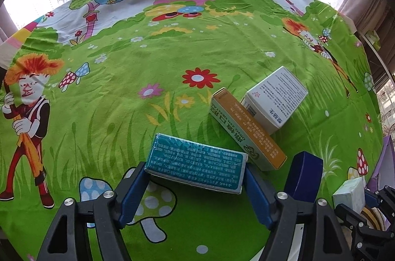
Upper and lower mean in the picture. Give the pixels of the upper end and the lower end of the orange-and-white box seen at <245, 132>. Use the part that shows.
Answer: <211, 95> and <278, 169>
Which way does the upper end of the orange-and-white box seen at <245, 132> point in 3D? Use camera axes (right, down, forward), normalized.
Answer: (-0.63, -0.74, 0.25)
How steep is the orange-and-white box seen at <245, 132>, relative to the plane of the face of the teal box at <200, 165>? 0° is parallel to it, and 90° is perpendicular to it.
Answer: 2°
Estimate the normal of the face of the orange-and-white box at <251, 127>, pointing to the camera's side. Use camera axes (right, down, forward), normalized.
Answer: (0.06, -0.33, -0.94)
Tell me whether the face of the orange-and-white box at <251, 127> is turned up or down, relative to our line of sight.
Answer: up
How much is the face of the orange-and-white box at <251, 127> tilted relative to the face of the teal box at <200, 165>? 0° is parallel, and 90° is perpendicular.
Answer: 1°
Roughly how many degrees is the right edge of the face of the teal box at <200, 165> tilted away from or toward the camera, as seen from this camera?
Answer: 6° away
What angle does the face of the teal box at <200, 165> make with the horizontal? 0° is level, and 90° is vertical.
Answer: 3°
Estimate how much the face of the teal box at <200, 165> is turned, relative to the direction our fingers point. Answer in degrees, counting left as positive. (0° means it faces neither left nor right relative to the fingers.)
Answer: -3
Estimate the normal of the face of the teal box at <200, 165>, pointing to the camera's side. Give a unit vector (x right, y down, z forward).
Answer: (0.08, -0.33, -0.94)
